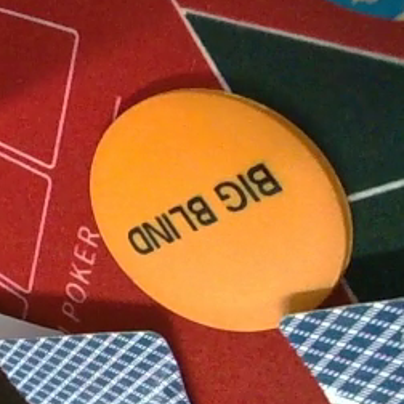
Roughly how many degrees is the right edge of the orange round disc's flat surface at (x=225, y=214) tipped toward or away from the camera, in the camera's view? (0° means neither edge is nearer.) 22° toward.
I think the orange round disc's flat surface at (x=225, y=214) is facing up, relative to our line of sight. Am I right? No.
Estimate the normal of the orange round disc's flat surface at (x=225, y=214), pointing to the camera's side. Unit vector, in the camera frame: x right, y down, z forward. [-0.38, 0.31, -0.87]
